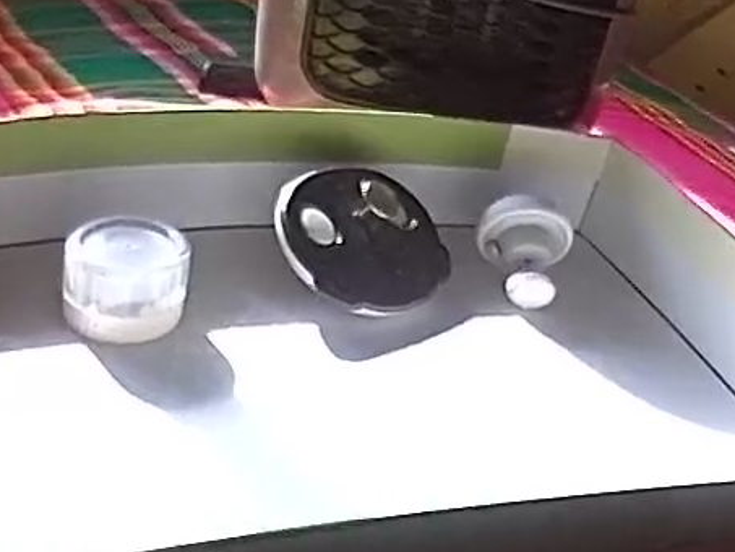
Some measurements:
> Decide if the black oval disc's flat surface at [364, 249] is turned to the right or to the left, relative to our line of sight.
Right.
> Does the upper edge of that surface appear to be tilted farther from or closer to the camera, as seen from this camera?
Farther.
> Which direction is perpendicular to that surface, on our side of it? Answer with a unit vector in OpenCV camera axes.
[0.51, -0.47, -0.72]
